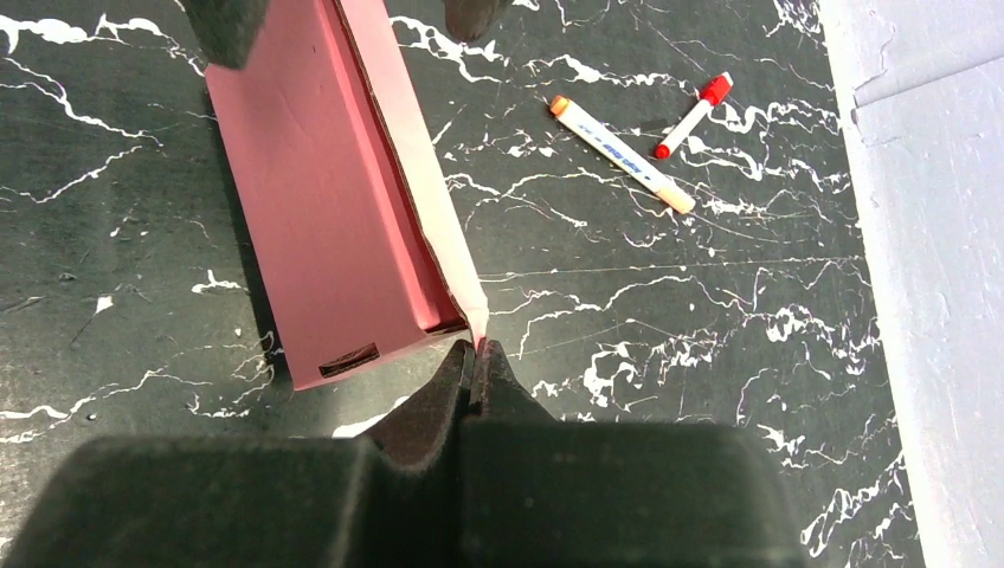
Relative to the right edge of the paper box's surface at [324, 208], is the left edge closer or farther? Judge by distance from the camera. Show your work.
Normal (right, down, forward): (-0.65, 0.14, -0.75)
Result: Farther.
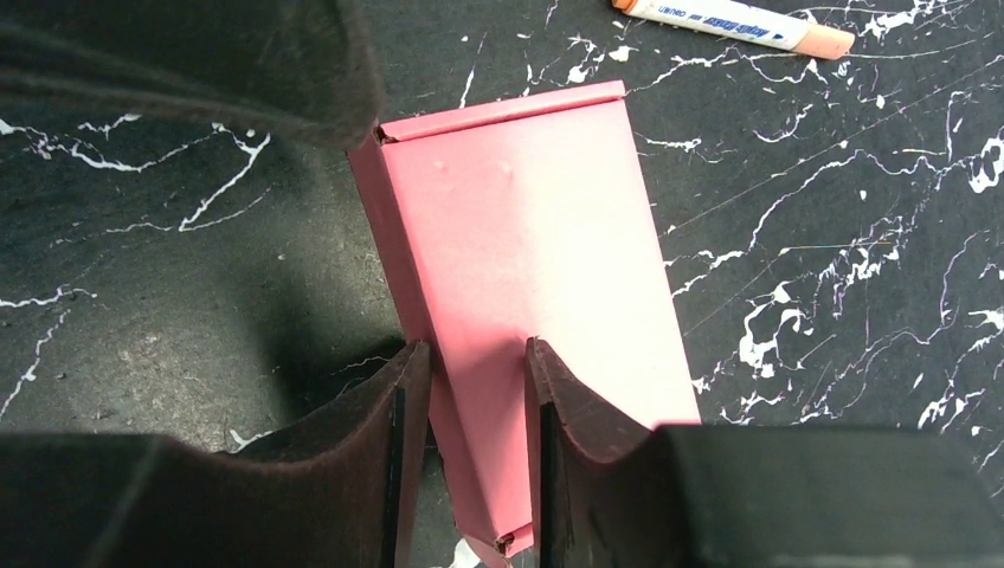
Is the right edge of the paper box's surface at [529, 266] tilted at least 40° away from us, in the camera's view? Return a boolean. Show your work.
Normal (right, down, forward): (0.35, -0.01, -0.94)
Result: False
